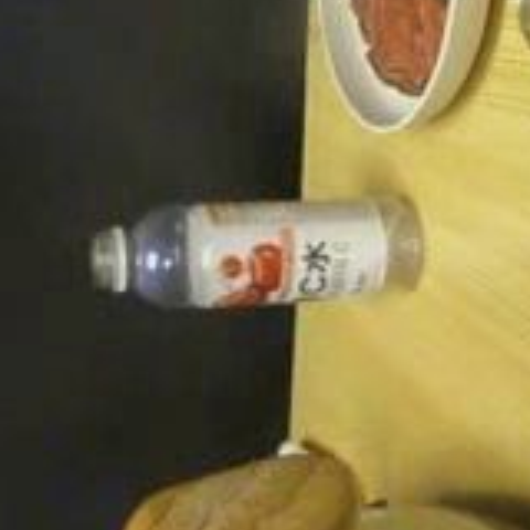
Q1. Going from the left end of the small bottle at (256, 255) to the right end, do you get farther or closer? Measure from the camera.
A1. farther

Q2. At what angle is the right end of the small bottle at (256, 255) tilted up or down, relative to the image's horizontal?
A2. up by 3°

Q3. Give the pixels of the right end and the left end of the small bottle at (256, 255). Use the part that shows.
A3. (423, 245) and (90, 262)

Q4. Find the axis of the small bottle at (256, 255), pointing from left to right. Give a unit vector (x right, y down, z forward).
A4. [0.96, -0.06, 0.26]

